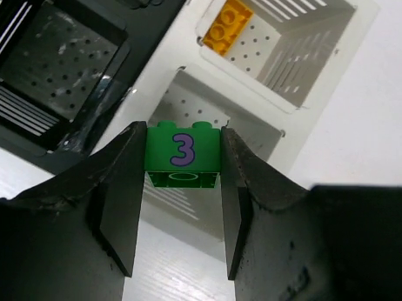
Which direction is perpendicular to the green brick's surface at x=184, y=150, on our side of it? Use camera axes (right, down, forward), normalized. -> (0.04, -0.19, -0.98)
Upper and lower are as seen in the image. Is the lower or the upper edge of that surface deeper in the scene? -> the upper edge
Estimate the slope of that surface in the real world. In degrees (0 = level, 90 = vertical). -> 25 deg
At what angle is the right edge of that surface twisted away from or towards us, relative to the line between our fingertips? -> 1 deg away from us
